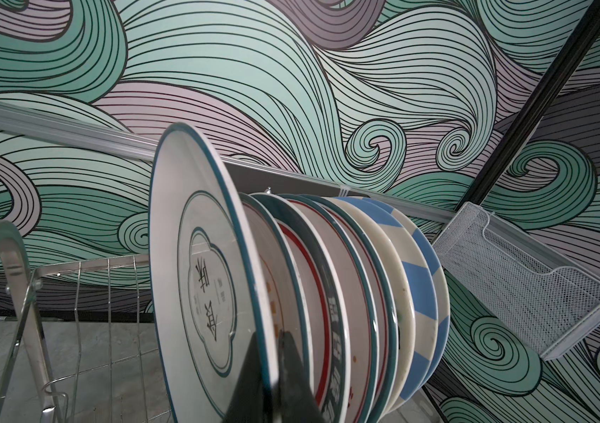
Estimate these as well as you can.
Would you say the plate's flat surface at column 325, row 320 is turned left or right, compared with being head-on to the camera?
left
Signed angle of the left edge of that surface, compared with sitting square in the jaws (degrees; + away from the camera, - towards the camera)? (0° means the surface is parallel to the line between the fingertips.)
52
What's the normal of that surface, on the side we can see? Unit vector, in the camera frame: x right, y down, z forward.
(-0.70, -0.12, -0.70)
